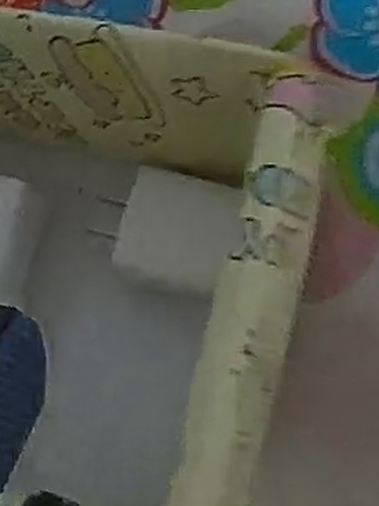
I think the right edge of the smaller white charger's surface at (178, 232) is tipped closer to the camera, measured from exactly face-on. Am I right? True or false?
true
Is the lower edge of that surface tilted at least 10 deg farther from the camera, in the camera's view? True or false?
false
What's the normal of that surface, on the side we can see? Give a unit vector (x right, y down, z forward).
x=-0.16, y=-0.29, z=-0.94
